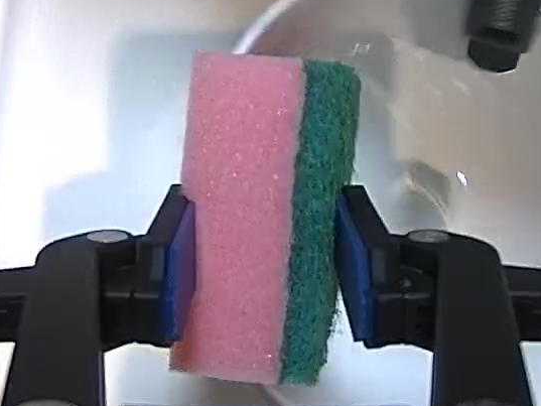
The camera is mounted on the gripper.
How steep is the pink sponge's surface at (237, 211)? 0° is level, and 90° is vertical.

24°

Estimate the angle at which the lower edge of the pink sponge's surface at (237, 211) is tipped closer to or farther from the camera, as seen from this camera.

0°

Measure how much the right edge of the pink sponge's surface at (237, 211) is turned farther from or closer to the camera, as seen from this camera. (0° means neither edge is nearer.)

closer by 9°

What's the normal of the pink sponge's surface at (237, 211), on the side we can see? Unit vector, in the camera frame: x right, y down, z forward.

x=-0.11, y=0.00, z=-0.99

